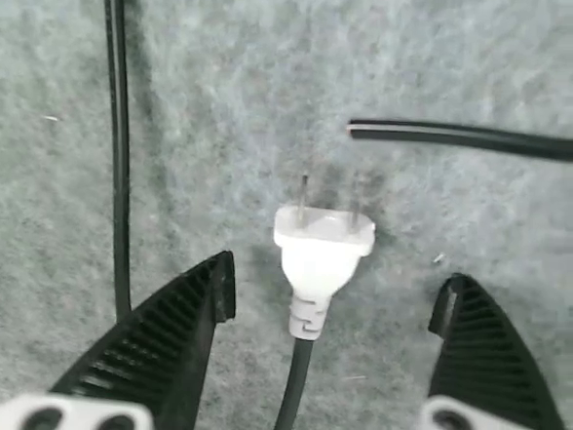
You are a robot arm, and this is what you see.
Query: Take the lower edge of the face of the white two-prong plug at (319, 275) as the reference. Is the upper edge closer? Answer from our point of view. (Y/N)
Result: Y
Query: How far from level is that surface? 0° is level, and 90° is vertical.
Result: 4°
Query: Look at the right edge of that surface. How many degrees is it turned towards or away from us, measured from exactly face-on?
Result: Towards by 7°
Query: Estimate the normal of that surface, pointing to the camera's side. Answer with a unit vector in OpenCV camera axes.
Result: (-0.16, 0.45, -0.88)
